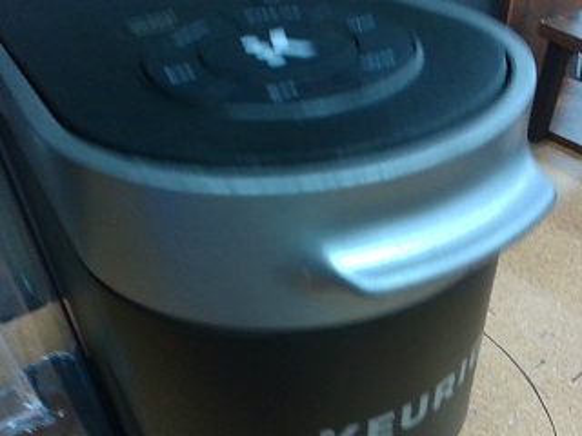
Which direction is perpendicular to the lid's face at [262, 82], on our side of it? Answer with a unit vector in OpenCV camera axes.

[-0.06, -0.79, -0.61]

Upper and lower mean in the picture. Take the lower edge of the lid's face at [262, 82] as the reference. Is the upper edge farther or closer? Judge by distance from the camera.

farther

